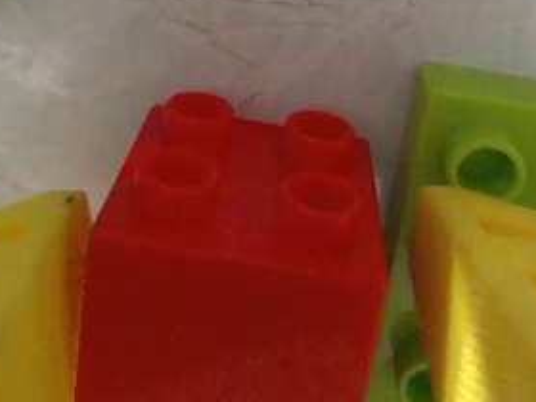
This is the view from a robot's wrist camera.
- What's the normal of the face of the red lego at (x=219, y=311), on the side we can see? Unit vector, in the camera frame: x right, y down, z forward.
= x=-0.03, y=0.54, z=-0.84
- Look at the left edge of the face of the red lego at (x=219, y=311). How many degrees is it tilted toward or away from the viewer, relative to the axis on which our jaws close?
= 3° away
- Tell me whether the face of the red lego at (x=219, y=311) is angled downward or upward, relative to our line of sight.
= down
